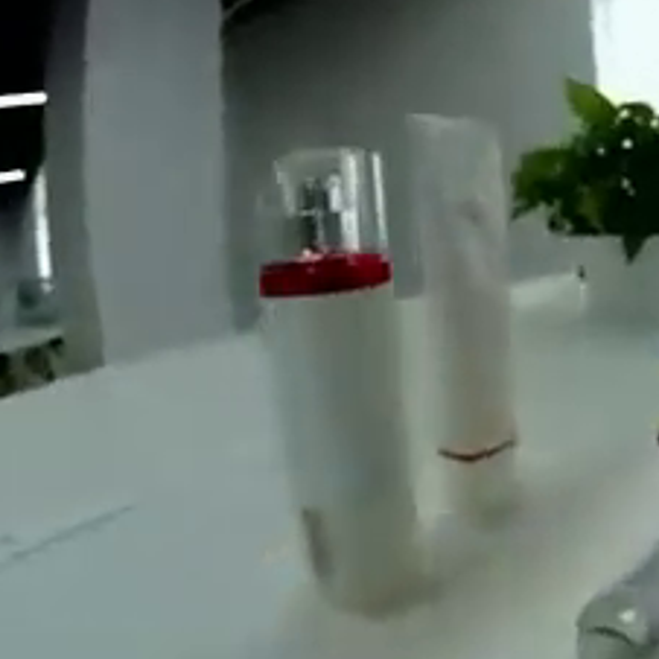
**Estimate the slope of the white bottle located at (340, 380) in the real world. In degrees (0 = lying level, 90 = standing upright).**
86 degrees

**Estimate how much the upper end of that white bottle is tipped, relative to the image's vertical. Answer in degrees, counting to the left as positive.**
8

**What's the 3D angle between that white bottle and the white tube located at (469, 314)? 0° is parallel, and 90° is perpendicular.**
2 degrees

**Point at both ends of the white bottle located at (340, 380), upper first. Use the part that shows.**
(315, 150) and (380, 610)

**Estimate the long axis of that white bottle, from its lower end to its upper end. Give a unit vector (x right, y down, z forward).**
[-0.14, -0.99, -0.06]

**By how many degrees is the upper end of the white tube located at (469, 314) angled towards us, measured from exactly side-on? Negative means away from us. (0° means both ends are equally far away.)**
5

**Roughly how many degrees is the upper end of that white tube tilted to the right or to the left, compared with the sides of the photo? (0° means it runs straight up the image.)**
left by 4 degrees

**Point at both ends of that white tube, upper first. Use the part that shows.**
(456, 111) and (483, 518)

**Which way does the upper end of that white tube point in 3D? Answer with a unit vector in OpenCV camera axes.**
[-0.11, -0.99, -0.08]

